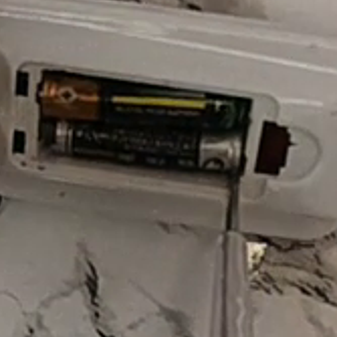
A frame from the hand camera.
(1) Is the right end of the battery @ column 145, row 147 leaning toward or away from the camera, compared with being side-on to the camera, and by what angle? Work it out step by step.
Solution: Ends: right column 242, row 158; left column 49, row 135
Axis, left to right (right, down, forward): (0.99, 0.11, -0.03)
Result: Toward by 4°.
